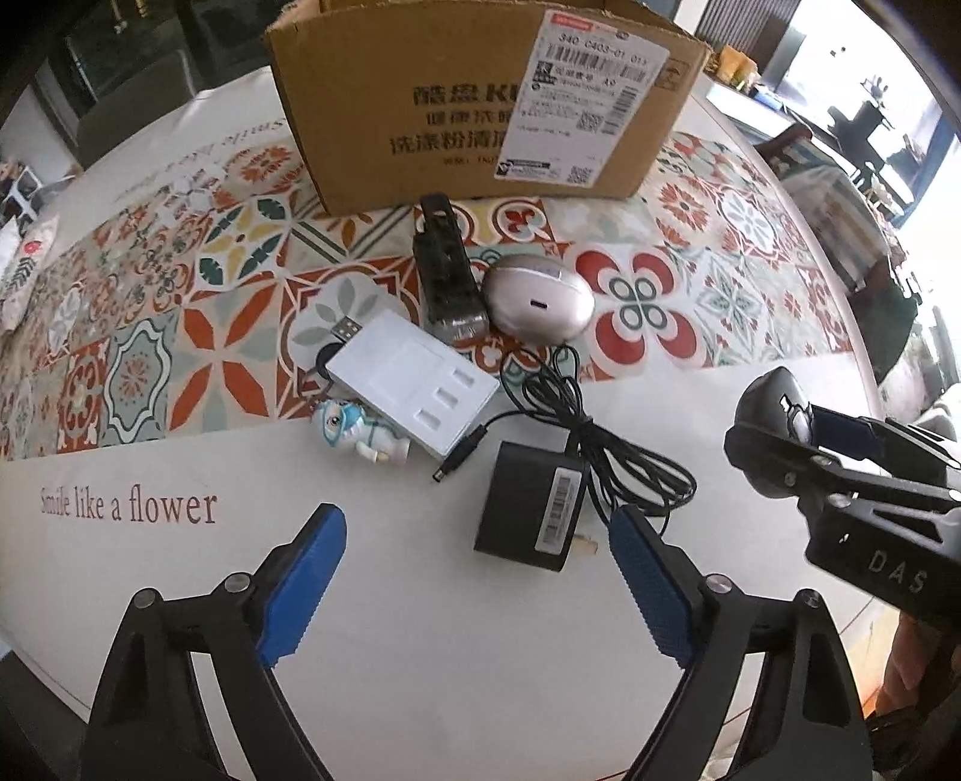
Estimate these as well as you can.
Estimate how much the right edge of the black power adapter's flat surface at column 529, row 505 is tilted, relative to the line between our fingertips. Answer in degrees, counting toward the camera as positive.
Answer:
6
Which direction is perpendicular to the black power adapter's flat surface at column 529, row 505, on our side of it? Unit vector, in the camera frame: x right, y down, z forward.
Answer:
x=-0.07, y=-0.20, z=-0.98
